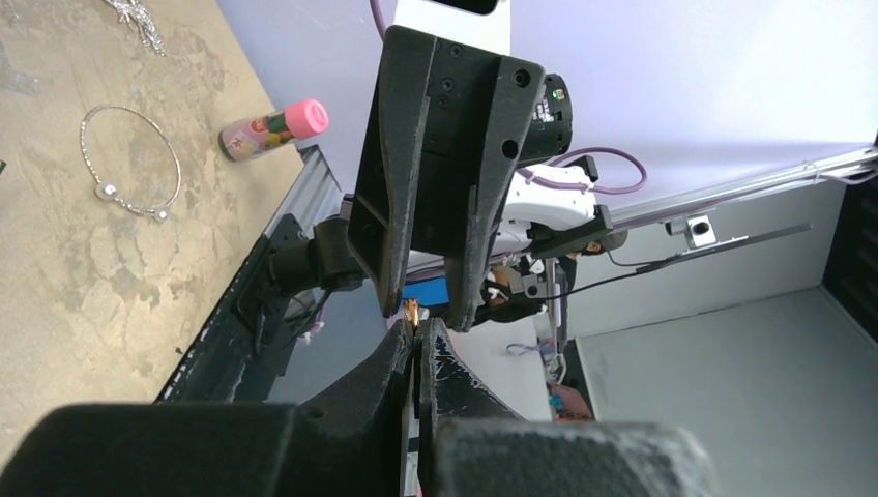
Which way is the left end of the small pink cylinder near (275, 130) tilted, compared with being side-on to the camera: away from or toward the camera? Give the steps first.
Ends: left (220, 149); right (326, 112)
Axis, right to left (right, down, forward): [-0.95, 0.24, 0.21]
Result: Away.
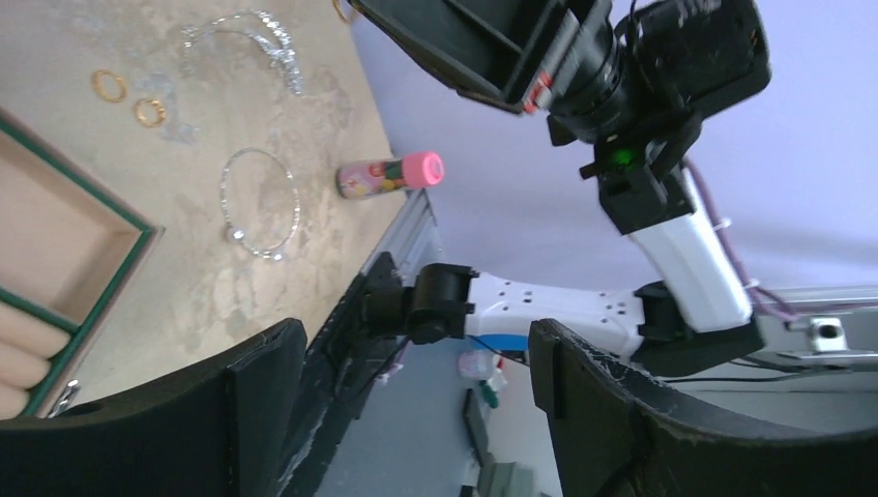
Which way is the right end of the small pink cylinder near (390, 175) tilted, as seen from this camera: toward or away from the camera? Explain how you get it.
Ends: right (443, 166); left (336, 185)
Axis, left to right (right, down, forward): [0.93, -0.10, -0.35]
Result: Toward.
